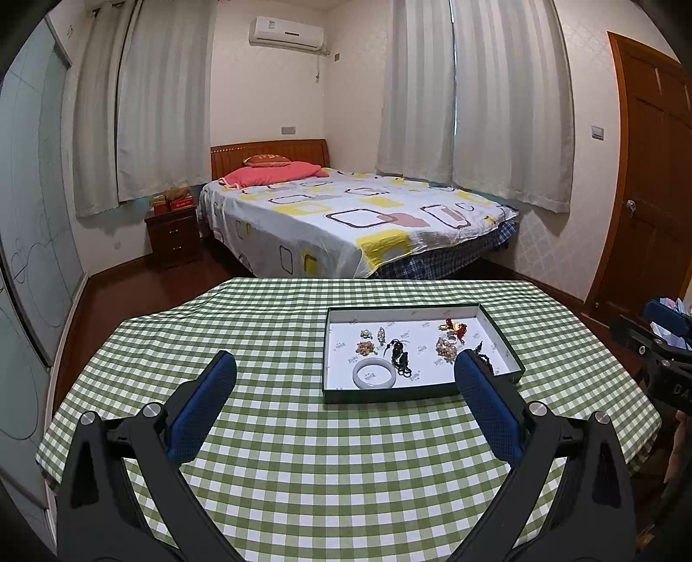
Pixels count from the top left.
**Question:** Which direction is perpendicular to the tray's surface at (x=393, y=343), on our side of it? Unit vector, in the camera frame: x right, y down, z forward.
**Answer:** (0.00, -0.88, -0.47)

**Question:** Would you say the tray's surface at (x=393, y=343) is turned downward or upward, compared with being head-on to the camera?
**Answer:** up

